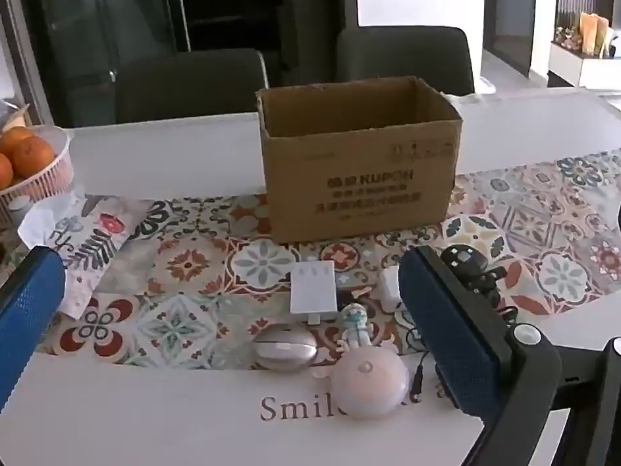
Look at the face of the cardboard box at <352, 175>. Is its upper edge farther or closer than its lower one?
closer

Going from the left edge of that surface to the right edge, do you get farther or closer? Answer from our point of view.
farther

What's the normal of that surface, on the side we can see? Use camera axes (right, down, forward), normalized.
[0.10, 0.68, -0.72]

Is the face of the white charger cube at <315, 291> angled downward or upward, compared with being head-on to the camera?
up

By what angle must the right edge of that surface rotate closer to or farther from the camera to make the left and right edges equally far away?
turn it farther from the camera by 1°

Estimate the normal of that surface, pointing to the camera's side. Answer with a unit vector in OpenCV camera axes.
[-0.03, -0.76, -0.65]

